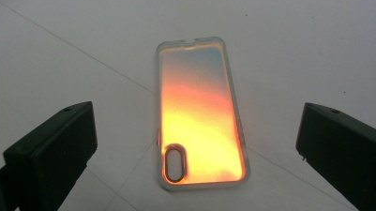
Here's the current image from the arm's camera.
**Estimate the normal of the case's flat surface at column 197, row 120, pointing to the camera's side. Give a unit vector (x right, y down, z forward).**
(-0.02, -0.38, -0.92)

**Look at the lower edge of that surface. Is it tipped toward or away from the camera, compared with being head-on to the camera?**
Toward.

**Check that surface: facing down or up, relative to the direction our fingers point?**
Up.

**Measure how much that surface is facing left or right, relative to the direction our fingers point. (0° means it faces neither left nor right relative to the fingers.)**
Left by 6 degrees.

